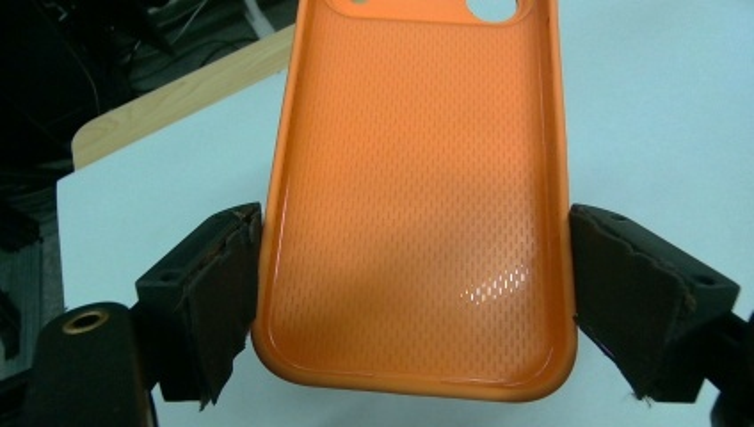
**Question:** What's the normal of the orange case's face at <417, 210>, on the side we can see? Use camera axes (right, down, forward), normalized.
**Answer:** x=-0.03, y=-0.24, z=-0.97

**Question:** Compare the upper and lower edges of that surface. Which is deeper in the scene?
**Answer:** upper

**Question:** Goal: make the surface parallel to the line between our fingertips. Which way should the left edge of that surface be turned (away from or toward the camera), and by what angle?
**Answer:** turn it toward the camera by 2°

